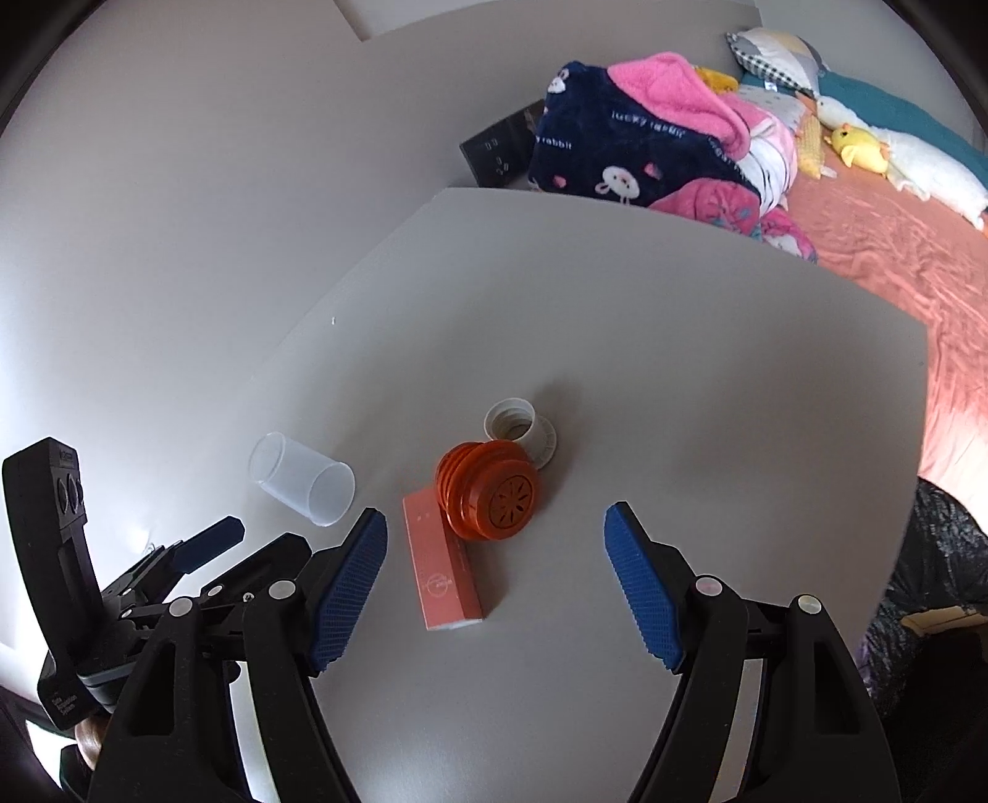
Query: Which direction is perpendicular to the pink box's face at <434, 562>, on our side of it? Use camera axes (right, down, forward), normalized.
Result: (-0.36, -0.51, -0.78)
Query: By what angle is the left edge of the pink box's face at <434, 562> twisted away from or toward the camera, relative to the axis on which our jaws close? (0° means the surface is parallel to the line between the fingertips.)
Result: 21° away
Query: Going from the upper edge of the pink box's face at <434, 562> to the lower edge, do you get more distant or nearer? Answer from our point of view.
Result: Nearer
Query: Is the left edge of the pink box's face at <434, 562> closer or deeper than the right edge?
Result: Deeper
